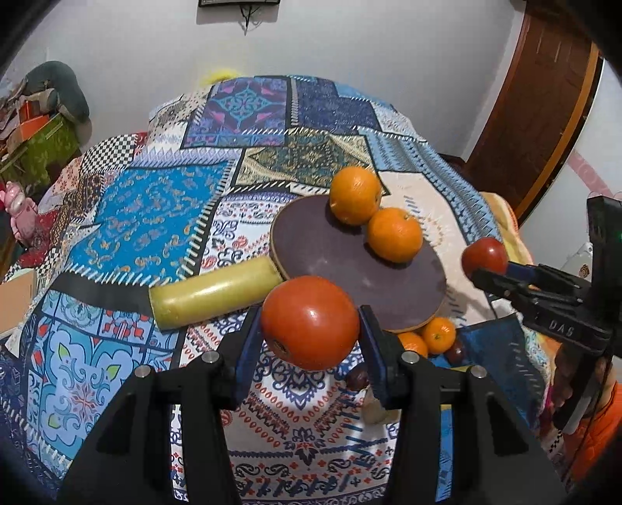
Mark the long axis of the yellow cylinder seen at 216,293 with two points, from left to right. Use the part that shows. 153,316 and 279,270
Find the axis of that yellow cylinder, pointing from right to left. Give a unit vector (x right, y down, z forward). x=-0.85, y=0.31, z=-0.43
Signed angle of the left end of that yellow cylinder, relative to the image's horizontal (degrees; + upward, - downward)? -20
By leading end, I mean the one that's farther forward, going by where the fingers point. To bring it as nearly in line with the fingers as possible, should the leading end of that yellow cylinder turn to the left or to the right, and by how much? turn it 60 degrees to the left
